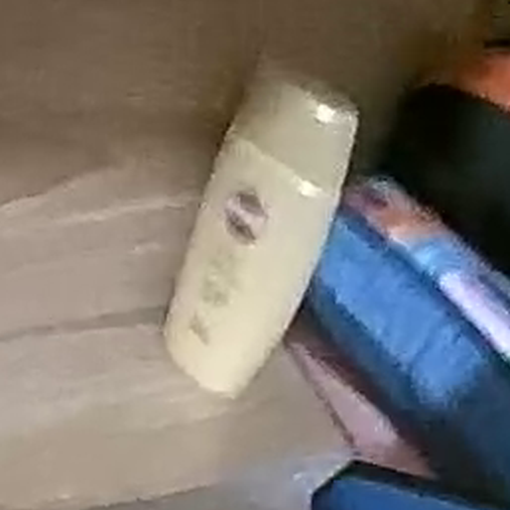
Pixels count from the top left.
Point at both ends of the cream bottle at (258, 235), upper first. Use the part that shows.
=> (311, 79) and (196, 387)
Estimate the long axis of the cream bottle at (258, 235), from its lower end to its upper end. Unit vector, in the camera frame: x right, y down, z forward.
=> x=0.37, y=-0.83, z=-0.41
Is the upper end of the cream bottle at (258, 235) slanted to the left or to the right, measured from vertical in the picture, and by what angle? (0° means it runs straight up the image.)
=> 20° right.
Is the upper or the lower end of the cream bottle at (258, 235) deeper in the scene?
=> Lower.
